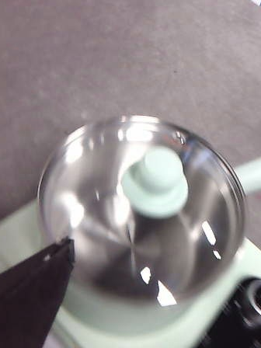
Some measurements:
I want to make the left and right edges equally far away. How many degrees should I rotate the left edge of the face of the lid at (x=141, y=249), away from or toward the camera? turn it 8° away from the camera
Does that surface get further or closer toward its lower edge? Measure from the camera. closer
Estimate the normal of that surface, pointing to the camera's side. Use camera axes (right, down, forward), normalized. (0.11, -0.62, -0.78)
